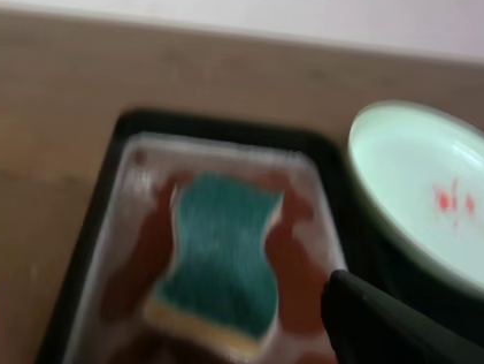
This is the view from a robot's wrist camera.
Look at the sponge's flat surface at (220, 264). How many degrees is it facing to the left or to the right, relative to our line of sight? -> to the right by 12°
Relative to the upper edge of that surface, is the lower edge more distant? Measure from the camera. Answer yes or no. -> no
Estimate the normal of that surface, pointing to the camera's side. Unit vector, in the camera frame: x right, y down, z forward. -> [0.21, -0.70, -0.68]
